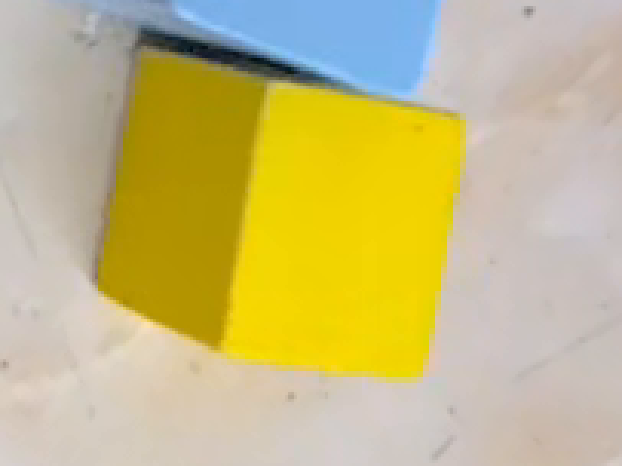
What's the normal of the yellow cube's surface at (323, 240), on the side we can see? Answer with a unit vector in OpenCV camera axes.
x=0.55, y=0.26, z=-0.79
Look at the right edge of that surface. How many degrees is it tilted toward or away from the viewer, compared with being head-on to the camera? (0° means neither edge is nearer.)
35 degrees away
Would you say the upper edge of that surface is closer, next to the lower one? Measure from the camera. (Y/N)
Y
